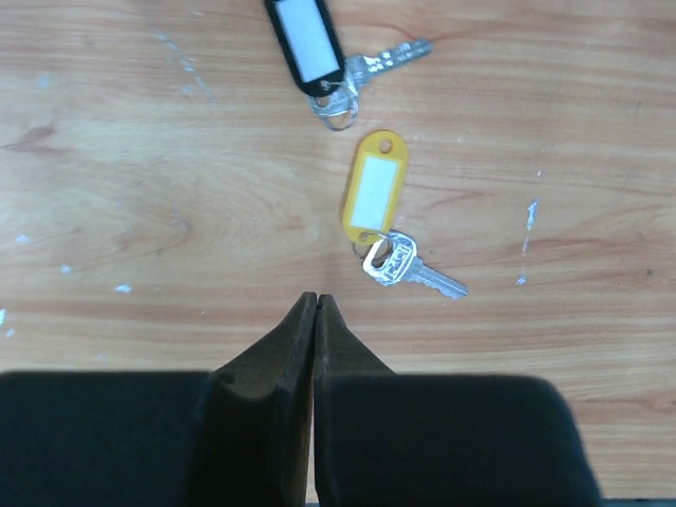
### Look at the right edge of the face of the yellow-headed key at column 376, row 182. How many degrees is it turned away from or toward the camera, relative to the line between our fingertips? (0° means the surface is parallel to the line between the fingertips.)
5° away from the camera

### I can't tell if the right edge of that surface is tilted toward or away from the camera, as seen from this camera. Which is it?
away from the camera

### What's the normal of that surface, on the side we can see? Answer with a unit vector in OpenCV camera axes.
x=0.10, y=0.25, z=-0.96

